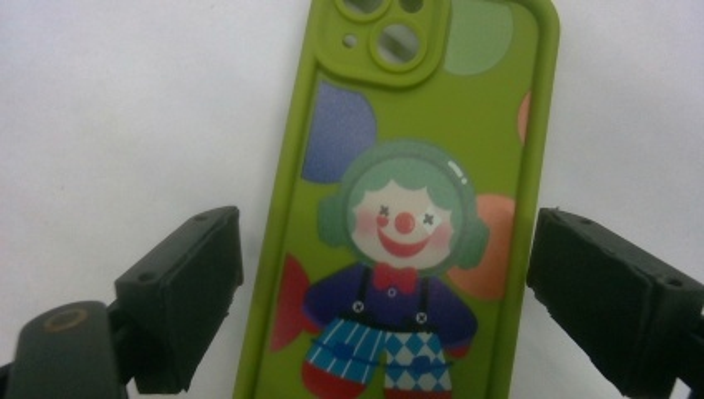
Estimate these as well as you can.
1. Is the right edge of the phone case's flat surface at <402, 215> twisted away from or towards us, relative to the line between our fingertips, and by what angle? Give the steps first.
Normal (right, down, forward): [-0.02, -0.04, -1.00]
Line between the fingertips: [1.00, 0.01, 0.01]
Result: Towards by 1°
